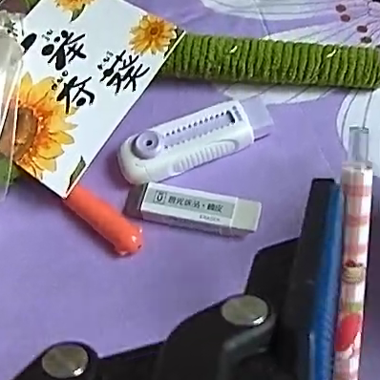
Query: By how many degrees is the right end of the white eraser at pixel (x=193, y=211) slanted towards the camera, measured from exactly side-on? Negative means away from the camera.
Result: 14
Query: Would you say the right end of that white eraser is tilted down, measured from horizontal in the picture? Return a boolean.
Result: true
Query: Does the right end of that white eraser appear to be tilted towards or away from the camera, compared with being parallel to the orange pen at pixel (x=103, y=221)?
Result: away
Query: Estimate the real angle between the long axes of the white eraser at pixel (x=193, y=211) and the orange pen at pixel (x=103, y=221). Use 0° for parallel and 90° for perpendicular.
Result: 25 deg
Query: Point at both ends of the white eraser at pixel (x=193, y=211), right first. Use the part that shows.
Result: (x=259, y=222) and (x=128, y=198)
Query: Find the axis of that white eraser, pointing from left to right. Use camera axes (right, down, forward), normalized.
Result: [0.96, 0.16, -0.25]
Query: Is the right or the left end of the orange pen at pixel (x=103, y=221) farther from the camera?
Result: left
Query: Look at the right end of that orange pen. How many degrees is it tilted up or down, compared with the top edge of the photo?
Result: down by 39 deg
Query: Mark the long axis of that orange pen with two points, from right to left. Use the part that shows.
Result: (x=140, y=250) and (x=68, y=191)
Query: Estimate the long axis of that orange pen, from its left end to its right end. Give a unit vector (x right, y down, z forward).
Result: [0.76, 0.51, -0.39]
